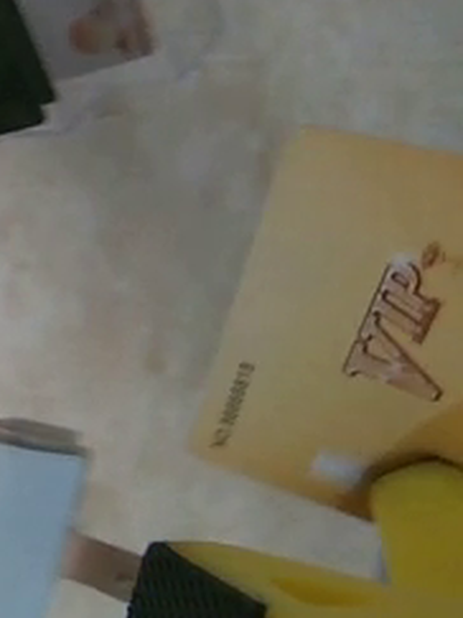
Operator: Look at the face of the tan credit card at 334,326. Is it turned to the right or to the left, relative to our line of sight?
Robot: Left.
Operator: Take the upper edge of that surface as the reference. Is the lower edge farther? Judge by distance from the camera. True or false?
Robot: True.
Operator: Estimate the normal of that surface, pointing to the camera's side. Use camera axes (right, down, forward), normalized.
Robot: [-0.22, 0.17, -0.96]
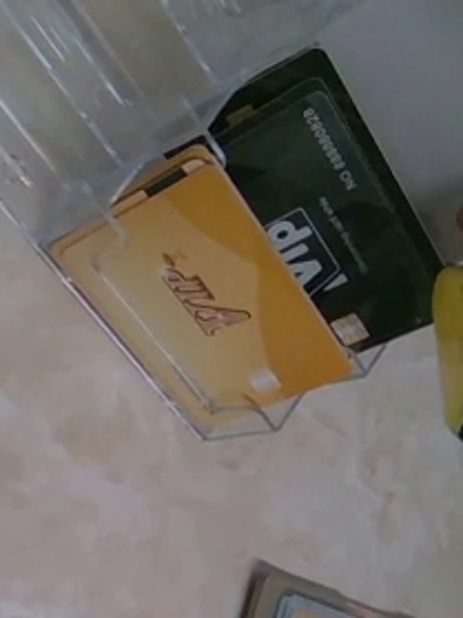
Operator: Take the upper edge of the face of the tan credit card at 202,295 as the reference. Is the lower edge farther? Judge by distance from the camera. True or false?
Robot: True.
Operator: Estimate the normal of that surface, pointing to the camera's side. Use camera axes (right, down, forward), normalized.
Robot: [-0.17, 0.59, -0.79]
